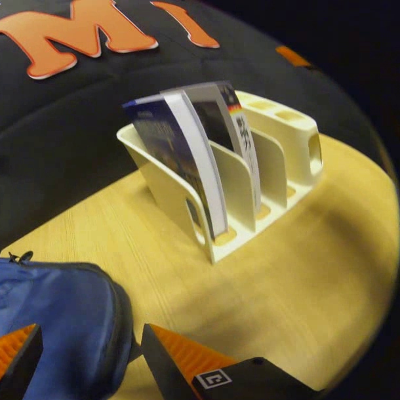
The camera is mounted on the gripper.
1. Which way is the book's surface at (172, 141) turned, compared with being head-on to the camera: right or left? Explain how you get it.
Normal (right, down, forward): x=-0.82, y=0.41, z=-0.40
Result: Left
